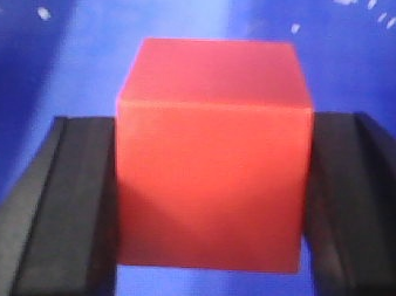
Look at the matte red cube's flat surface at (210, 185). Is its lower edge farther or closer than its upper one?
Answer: Farther
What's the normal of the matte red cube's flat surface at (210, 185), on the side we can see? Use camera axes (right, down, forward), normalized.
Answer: x=-0.02, y=0.54, z=-0.84
